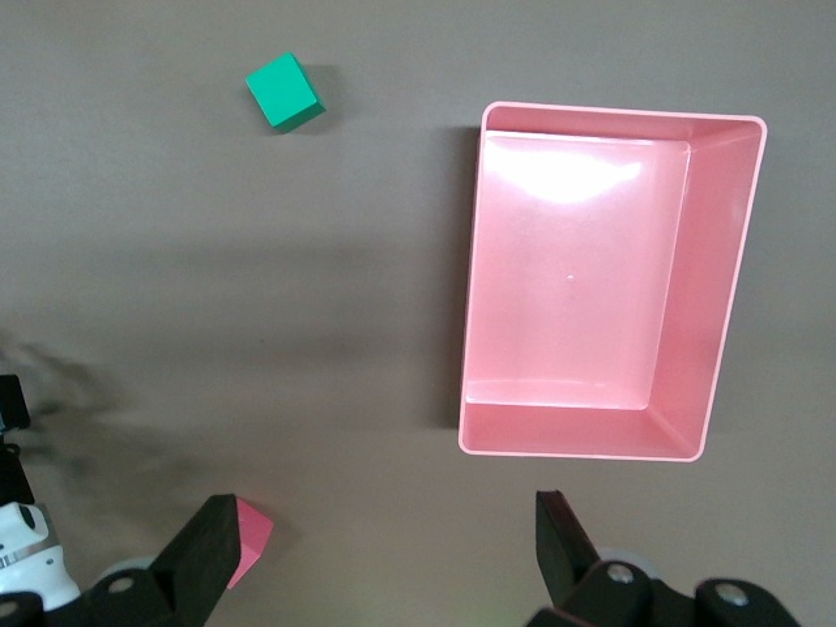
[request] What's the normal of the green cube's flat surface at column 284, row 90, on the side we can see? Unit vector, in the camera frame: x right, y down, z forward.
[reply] [-0.01, 0.27, -0.96]
